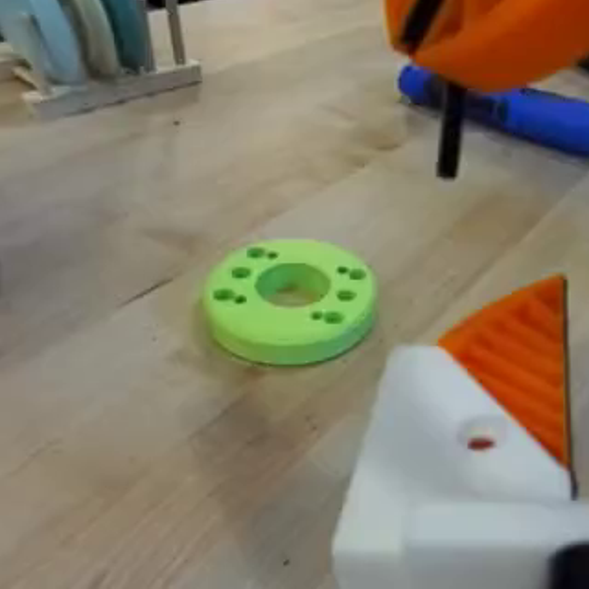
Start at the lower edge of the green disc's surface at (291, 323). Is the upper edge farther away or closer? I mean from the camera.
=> Farther away.
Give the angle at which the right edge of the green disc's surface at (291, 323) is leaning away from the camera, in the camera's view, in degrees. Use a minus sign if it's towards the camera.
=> -2
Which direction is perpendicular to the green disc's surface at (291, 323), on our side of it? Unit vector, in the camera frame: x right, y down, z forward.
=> (-0.02, -0.75, -0.67)
